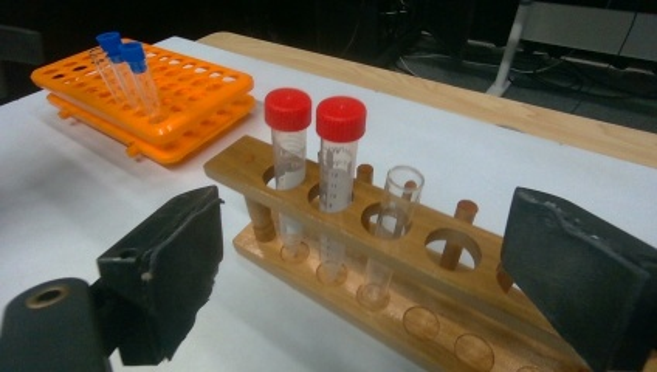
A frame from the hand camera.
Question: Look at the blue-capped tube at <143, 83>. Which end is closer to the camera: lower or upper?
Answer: upper

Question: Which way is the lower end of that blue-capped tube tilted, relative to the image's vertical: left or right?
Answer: right

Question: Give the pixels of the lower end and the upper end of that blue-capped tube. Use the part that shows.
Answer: <157, 121> and <129, 42>

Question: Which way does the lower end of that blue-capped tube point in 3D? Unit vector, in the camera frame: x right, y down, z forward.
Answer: x=-0.06, y=0.71, z=0.71

